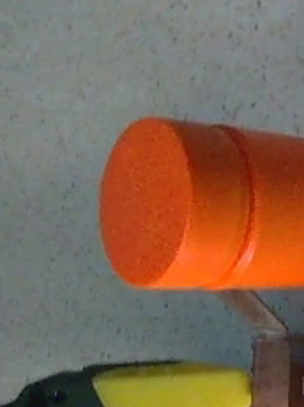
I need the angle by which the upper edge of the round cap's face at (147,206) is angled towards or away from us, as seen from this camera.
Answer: Away by 6°.
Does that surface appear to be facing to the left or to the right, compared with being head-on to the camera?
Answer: Left.
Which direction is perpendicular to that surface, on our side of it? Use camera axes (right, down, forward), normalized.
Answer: (-0.88, -0.05, -0.47)
